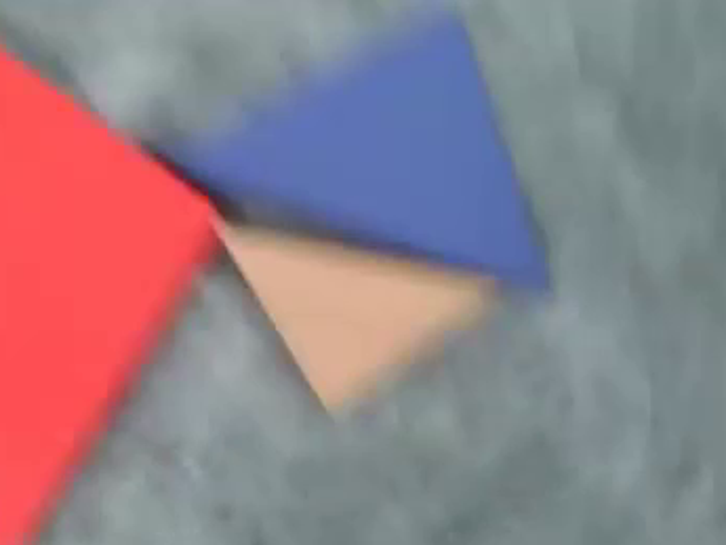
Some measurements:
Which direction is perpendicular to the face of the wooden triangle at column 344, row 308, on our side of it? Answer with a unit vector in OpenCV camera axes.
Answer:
[0.34, 0.11, -0.93]
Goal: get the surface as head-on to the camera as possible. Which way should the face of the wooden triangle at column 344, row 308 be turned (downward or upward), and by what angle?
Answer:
Turn it 9 deg up
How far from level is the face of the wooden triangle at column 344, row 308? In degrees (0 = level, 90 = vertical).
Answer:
1 deg
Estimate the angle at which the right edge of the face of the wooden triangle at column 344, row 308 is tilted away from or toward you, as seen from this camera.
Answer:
19 deg away
